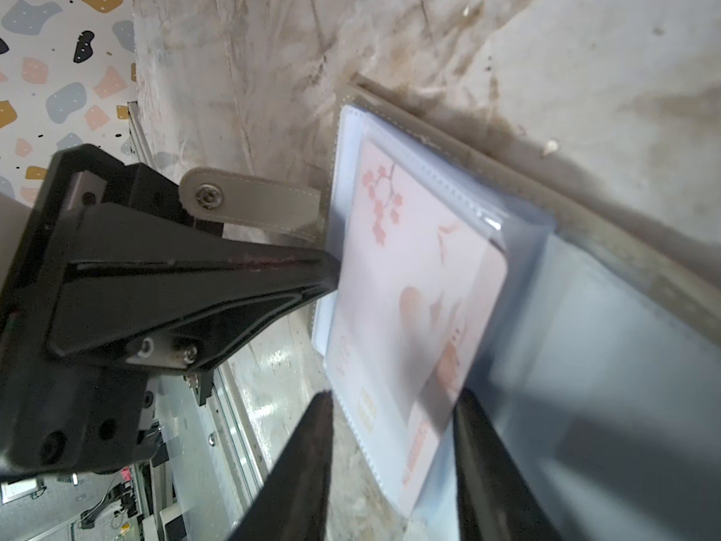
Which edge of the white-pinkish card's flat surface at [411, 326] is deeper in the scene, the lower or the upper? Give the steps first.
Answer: Normal (right, down, forward): (-0.84, 0.19, -0.50)
Result: Lower
